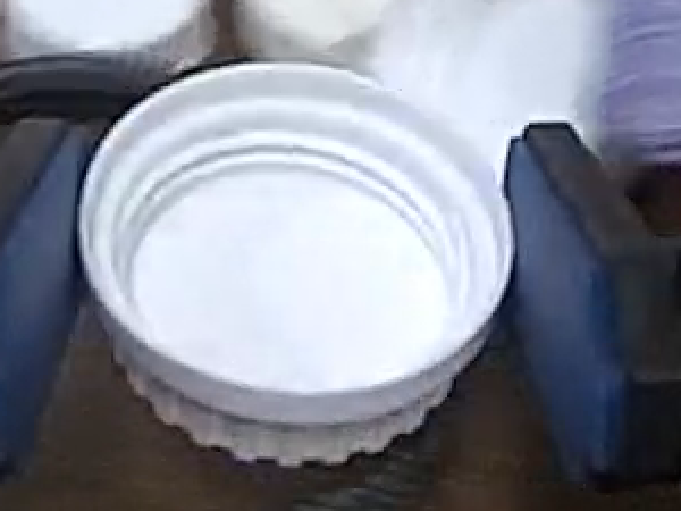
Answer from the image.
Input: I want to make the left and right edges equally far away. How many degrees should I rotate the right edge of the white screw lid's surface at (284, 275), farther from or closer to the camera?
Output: Turn it 4° closer to the camera.
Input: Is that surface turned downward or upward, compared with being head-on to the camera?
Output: Up.
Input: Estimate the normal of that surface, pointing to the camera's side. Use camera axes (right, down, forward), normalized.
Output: x=0.08, y=-0.55, z=-0.83
